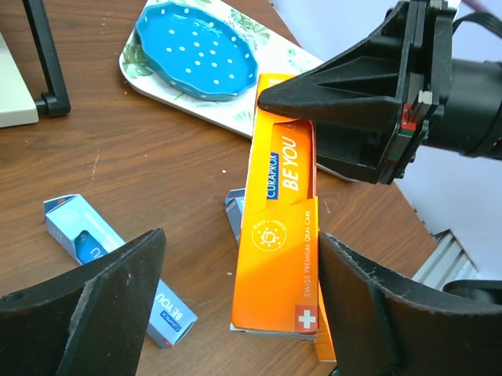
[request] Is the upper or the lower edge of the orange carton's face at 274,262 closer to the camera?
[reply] lower
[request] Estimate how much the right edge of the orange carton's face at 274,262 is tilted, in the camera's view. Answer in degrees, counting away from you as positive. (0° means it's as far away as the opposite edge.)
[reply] -3
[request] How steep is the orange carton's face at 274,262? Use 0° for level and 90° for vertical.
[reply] 35°
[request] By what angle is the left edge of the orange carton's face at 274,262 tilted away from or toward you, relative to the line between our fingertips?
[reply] 7° away
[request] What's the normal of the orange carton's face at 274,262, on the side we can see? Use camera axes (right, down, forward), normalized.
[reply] x=-0.12, y=-0.54, z=-0.83
